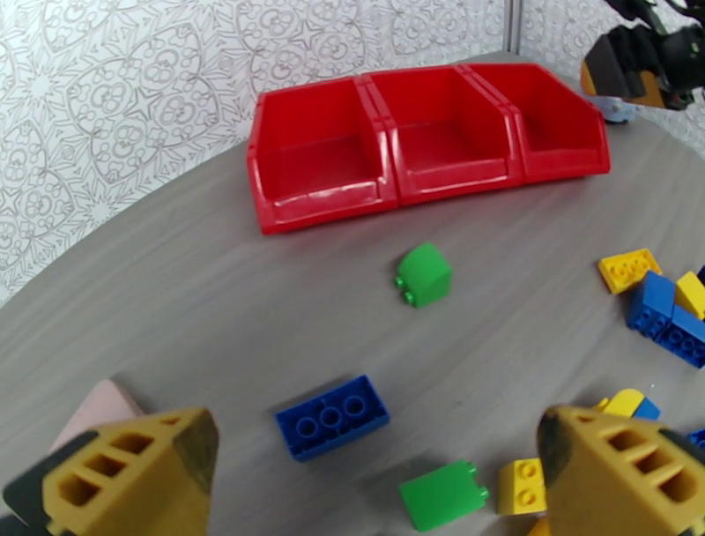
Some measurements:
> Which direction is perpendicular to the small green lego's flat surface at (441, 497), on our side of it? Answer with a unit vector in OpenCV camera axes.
(-0.13, -0.61, -0.78)
